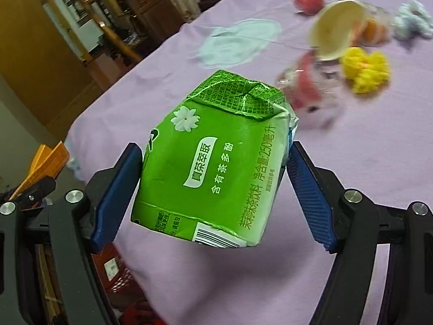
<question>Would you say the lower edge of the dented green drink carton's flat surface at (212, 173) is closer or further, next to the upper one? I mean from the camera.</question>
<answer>Closer.</answer>
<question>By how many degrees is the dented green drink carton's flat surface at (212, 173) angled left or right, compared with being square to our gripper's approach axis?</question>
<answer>3 degrees left.</answer>
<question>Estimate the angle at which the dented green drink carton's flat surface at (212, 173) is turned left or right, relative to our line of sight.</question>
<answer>2 degrees left.</answer>
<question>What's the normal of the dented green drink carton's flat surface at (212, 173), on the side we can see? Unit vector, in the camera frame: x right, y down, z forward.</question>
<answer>[-0.02, -0.20, -0.98]</answer>
